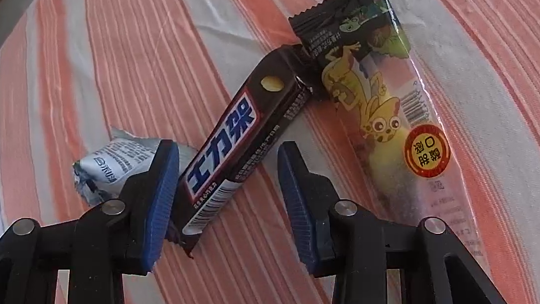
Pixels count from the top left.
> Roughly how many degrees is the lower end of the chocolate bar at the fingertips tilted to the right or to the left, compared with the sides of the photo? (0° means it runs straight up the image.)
to the left by 36°
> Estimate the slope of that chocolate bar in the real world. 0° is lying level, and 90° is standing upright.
1°
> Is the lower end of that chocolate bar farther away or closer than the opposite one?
farther away
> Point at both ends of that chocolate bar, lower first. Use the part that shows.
(166, 238) and (303, 47)
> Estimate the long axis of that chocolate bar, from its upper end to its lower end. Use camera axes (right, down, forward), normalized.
x=-0.57, y=0.80, z=0.19
